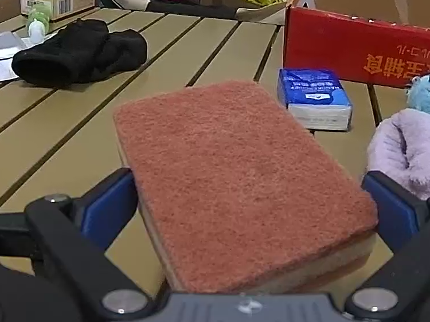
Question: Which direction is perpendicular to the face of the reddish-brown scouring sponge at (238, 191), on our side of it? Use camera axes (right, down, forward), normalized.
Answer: x=-0.03, y=-0.72, z=-0.69

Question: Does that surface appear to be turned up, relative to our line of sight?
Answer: Yes

